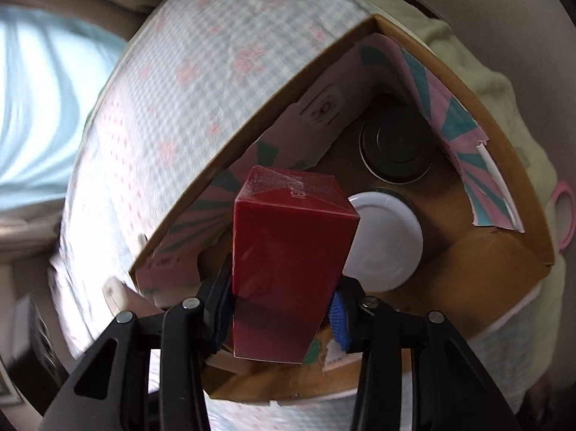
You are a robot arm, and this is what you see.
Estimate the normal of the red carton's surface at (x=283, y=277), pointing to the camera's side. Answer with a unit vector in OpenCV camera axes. [0.02, 0.42, -0.91]
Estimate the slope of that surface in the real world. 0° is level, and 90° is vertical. 30°
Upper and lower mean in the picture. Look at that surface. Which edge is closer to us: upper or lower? the upper edge
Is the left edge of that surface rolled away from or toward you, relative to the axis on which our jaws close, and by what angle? 1° away from me
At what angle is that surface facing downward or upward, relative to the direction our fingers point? 6° downward
